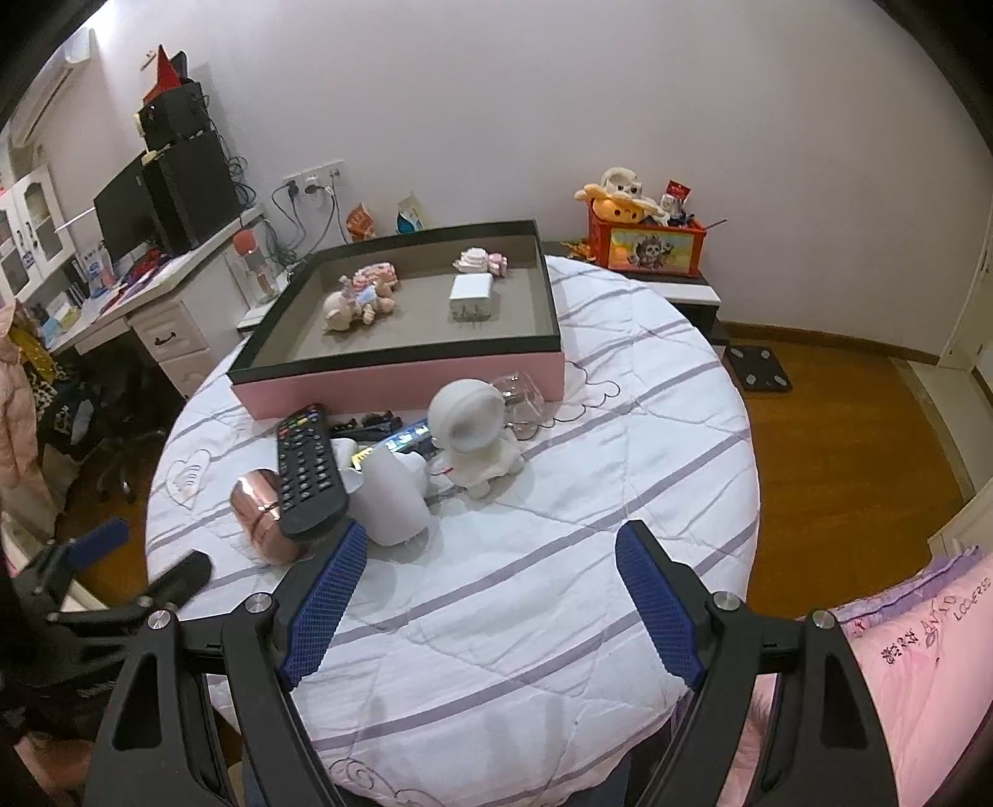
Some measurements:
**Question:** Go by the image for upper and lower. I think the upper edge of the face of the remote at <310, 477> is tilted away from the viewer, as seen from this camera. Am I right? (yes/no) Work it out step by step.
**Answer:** Normal (right, down, forward): (-0.21, -0.81, -0.54)
Result: Yes.

